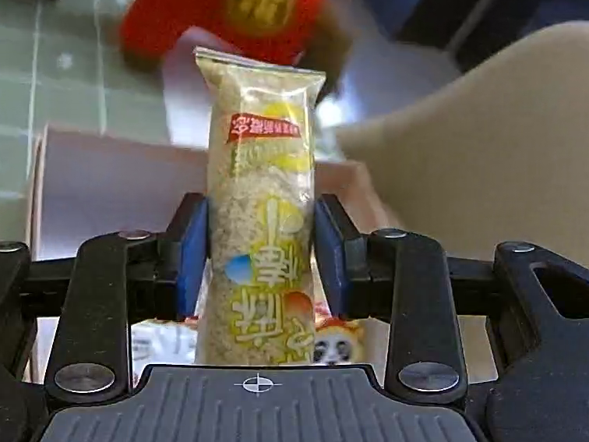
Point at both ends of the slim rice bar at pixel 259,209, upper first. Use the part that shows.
263,50 and 255,367
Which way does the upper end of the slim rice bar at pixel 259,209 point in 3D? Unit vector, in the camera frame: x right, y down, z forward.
x=0.00, y=-0.97, z=0.26
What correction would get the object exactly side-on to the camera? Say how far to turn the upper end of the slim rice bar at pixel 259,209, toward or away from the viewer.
turn it 17° toward the viewer
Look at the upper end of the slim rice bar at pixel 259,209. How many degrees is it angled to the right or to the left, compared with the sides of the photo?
1° right
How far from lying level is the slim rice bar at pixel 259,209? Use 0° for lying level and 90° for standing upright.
18°
